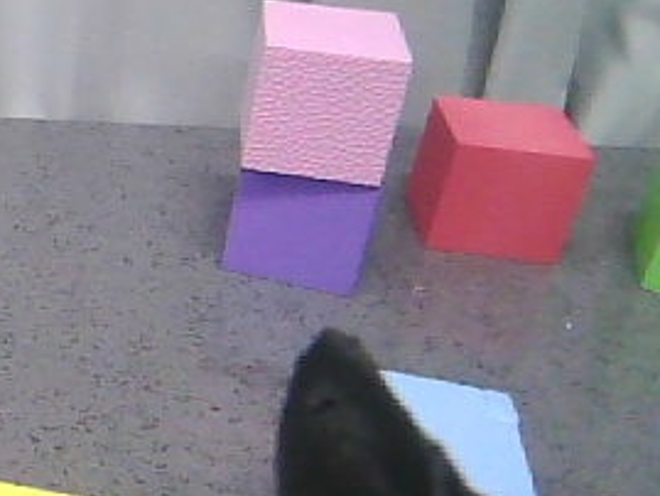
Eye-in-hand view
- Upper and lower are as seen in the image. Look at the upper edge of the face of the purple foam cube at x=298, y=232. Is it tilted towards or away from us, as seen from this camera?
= Towards us.
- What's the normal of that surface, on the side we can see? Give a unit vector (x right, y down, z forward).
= [-0.06, 0.52, -0.85]
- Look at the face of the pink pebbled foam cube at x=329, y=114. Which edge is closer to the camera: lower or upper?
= The upper edge.
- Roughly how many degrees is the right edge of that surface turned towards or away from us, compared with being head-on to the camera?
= Away from us by 2°.
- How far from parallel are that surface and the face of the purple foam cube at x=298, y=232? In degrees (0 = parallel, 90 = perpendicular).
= 5°.
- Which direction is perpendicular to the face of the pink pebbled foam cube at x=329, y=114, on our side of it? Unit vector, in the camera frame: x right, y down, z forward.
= [0.02, 0.49, -0.87]
